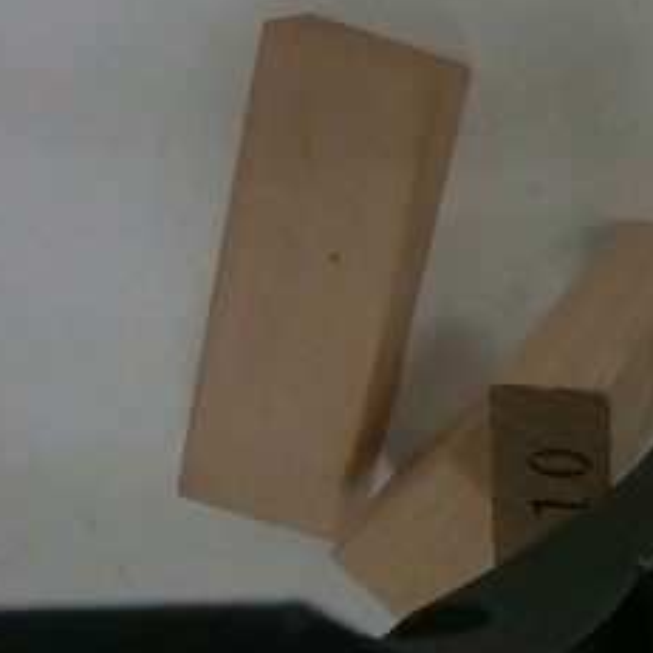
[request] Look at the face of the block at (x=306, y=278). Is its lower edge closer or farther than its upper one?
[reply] Farther.
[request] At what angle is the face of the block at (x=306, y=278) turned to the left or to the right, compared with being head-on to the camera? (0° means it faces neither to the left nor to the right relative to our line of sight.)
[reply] To the left by 25°.
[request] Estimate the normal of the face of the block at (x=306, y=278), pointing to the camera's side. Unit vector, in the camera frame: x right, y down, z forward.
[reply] x=-0.39, y=0.34, z=-0.86
